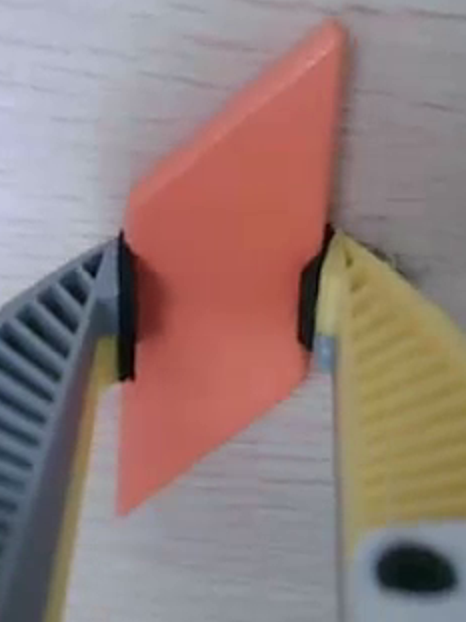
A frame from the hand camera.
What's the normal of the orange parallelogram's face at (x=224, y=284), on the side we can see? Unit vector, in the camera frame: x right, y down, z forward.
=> (-0.04, 0.57, -0.82)
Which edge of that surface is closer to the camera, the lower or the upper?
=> The upper edge.
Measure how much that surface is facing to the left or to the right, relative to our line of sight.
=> To the left by 3 deg.
